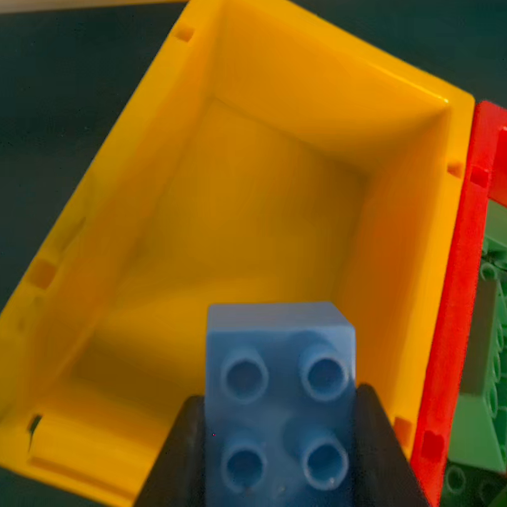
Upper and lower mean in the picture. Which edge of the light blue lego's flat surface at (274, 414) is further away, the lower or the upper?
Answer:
the lower edge
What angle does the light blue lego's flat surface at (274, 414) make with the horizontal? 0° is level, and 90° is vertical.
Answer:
18°
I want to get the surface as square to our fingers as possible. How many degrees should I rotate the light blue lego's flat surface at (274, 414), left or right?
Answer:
turn it 1° left
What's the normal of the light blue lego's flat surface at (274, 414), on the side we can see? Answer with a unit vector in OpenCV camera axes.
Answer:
[-0.01, 0.07, -1.00]
